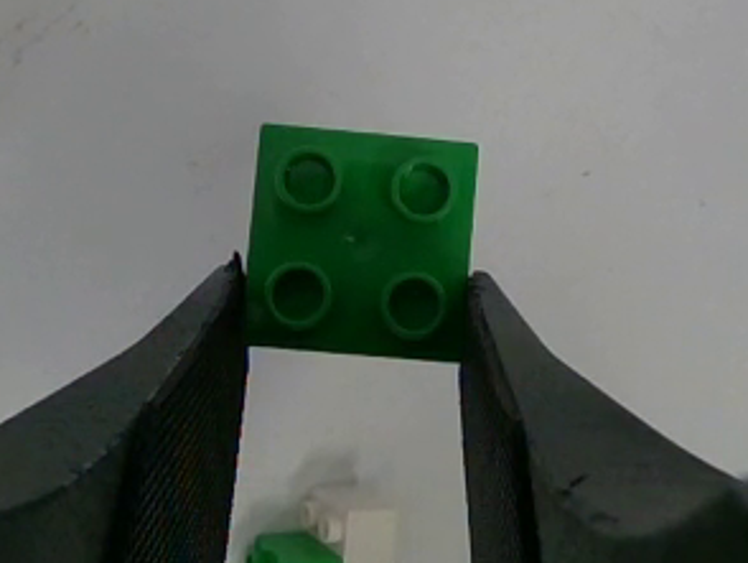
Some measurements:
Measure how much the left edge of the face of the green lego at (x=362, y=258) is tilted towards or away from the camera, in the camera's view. 1° away
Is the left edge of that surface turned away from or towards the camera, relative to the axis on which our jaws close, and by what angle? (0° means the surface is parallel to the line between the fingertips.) 1° towards
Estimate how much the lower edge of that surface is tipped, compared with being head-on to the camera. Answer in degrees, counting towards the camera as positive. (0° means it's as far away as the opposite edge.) -3
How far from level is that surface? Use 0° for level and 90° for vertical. 28°
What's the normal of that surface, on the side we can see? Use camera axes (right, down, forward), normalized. [-0.01, 0.08, -1.00]
